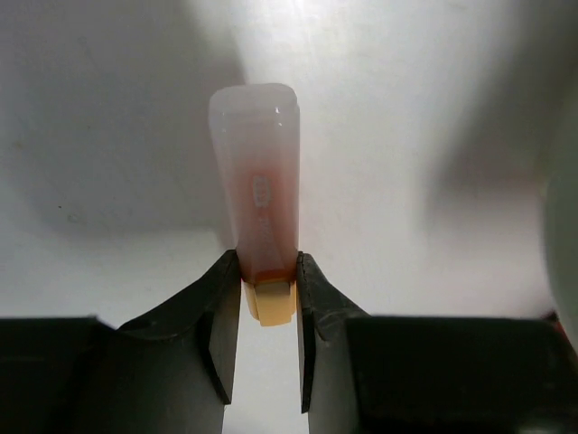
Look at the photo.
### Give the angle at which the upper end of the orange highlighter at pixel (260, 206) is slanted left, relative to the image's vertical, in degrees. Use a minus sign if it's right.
8

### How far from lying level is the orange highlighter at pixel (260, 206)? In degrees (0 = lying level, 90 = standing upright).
3 deg.

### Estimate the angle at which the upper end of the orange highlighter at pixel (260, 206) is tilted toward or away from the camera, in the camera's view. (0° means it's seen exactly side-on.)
Toward by 42 deg.

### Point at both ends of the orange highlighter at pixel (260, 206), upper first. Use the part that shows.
(243, 85) and (277, 324)

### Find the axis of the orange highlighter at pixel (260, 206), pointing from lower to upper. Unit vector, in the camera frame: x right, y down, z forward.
[-0.06, -0.77, -0.63]

